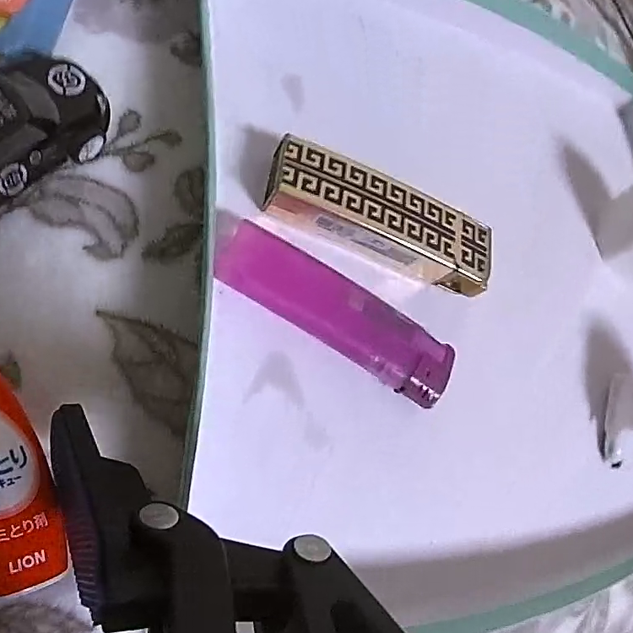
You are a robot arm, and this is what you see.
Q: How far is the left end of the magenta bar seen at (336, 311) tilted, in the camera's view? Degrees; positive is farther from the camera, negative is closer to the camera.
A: -16
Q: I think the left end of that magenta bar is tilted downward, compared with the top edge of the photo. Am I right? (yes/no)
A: No.
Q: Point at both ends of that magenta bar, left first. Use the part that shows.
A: (220, 242) and (446, 386)
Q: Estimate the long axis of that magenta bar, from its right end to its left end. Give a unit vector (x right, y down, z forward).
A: [-0.84, -0.49, -0.22]
